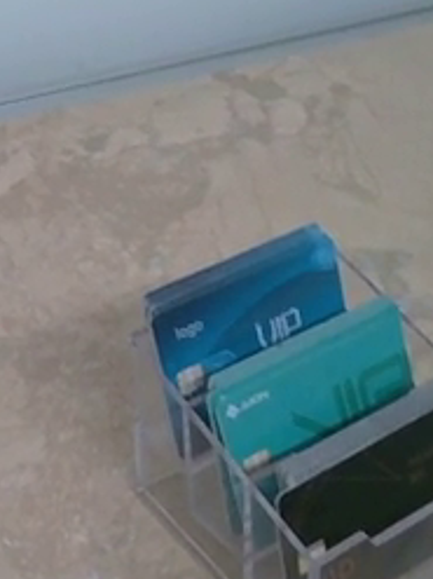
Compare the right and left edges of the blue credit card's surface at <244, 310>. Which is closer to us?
left

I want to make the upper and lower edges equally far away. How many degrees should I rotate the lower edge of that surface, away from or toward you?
0°

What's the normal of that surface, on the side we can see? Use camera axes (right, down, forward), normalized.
(0.63, -0.02, -0.77)

